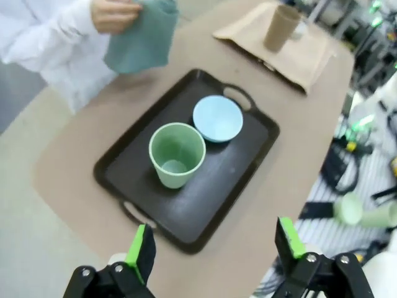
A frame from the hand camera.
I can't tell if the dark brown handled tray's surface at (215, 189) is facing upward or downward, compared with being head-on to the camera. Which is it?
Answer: up
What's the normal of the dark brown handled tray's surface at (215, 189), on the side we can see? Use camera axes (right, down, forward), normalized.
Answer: [0.14, -0.37, -0.92]
